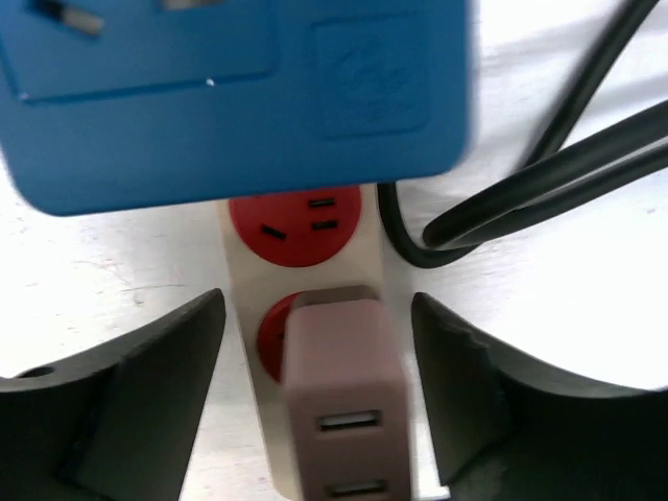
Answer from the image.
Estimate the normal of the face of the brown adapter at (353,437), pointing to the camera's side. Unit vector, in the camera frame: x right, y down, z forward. x=0.08, y=0.28, z=-0.96
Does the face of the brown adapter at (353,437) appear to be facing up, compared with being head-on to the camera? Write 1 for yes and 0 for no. 0
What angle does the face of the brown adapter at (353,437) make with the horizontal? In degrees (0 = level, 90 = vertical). 5°.
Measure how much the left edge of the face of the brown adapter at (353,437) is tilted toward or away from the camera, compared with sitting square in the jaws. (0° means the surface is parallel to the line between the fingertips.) Toward by 5°.
